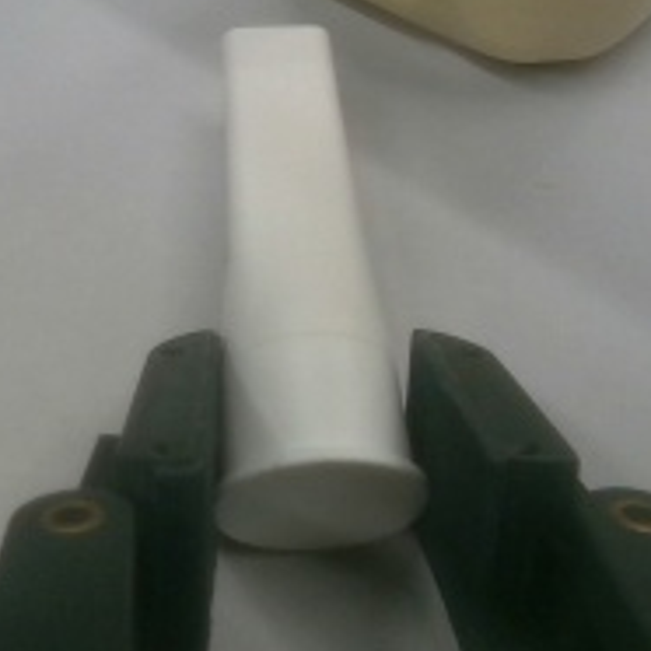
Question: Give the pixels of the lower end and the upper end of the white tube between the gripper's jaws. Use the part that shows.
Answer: (321, 548) and (274, 24)

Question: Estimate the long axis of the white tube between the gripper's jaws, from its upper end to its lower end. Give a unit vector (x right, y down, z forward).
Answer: x=0.09, y=0.81, z=-0.58

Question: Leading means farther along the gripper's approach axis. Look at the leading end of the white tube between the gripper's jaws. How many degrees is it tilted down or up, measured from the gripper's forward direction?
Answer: 37° up

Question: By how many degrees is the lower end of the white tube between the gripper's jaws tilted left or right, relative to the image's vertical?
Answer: 5° right

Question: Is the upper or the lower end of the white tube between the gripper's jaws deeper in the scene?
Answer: Upper

